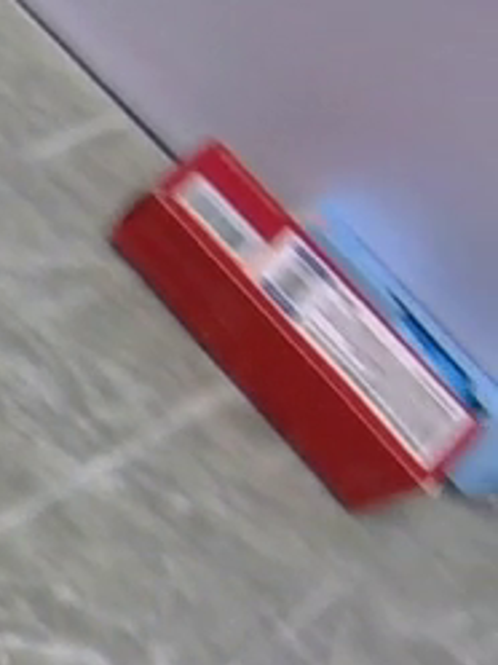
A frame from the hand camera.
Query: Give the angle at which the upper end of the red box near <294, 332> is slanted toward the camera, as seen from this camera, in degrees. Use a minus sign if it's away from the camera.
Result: 9
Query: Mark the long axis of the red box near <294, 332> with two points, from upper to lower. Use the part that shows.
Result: <163, 179> and <430, 492>
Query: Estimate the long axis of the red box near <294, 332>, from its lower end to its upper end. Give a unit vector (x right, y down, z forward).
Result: [-0.62, -0.77, -0.14]
